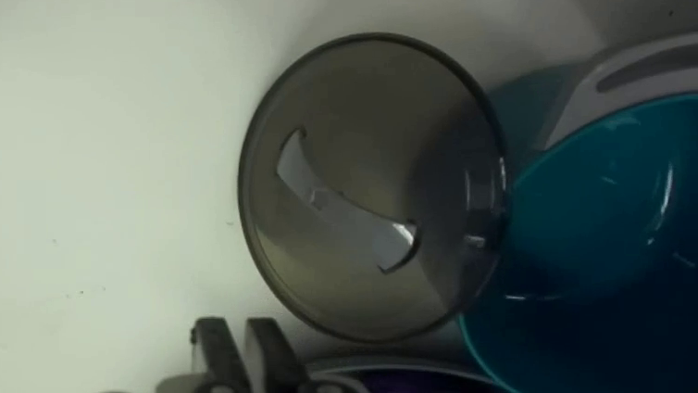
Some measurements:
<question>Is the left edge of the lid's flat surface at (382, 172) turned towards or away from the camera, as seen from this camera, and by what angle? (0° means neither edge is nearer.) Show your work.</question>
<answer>Normal (right, down, forward): (0.03, 0.27, -0.96)
Result: towards by 4 degrees</answer>
